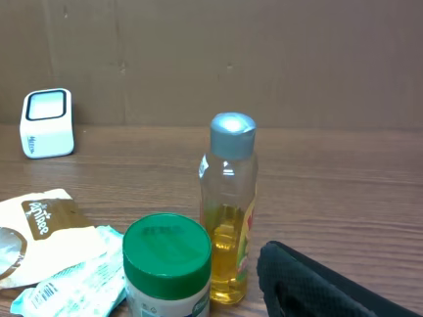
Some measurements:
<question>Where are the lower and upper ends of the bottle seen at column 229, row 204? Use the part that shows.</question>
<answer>column 228, row 304 and column 229, row 112</answer>
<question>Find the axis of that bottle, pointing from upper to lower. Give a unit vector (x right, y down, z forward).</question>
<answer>x=0.01, y=0.93, z=0.38</answer>
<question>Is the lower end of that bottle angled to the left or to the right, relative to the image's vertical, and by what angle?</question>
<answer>0 deg</answer>
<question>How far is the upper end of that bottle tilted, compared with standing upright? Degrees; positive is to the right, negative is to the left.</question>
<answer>-4</answer>
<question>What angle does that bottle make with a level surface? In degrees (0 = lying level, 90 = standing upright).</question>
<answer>83 deg</answer>
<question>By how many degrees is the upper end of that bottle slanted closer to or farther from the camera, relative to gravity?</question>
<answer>Farther by 6 deg</answer>
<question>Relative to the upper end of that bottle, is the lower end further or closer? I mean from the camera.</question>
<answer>Further</answer>
